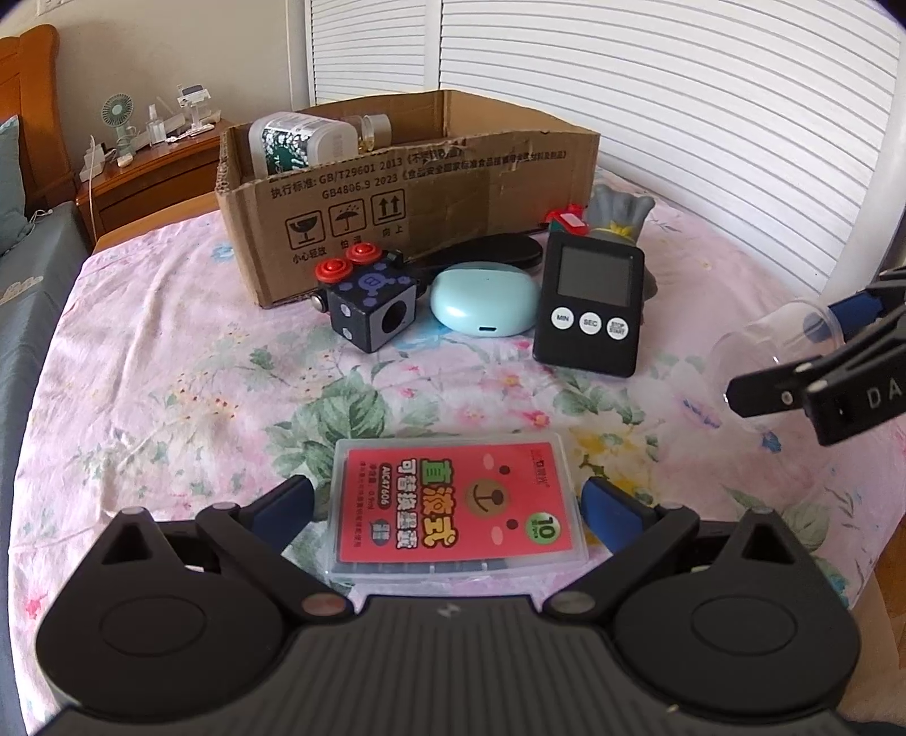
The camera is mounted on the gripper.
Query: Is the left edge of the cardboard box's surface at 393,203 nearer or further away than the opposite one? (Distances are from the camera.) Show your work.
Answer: Normal (right, down, forward): [0.48, 0.63, -0.61]
Result: nearer
